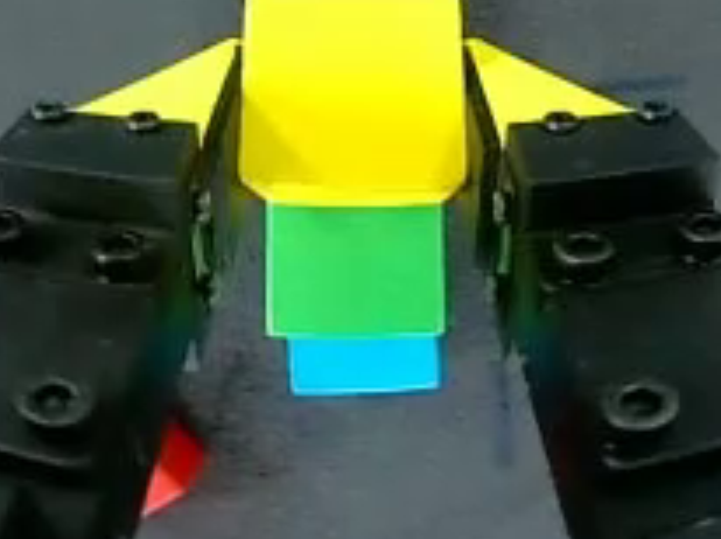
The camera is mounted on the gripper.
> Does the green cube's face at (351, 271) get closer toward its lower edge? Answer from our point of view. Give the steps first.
Normal (right, down, forward): (0.01, 0.18, -0.98)
Result: no
